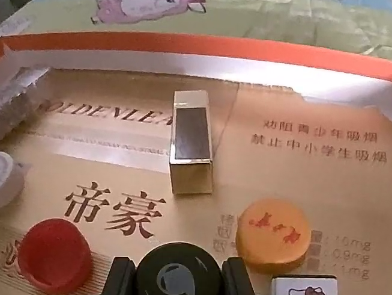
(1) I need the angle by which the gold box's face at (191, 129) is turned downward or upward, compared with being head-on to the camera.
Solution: up by 53 deg
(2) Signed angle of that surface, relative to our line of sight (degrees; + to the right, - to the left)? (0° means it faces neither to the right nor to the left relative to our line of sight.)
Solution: -5
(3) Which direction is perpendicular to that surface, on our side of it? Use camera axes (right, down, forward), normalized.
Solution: (-0.04, -0.77, -0.64)
